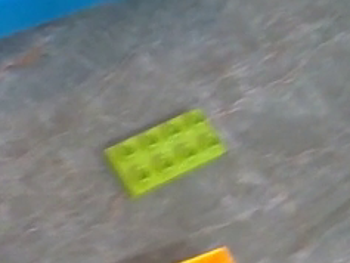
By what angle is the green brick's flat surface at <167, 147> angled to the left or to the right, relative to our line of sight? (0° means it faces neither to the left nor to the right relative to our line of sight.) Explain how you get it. Normal (right, down, forward): (0.34, -0.51, -0.79)
Result: To the right by 22 degrees
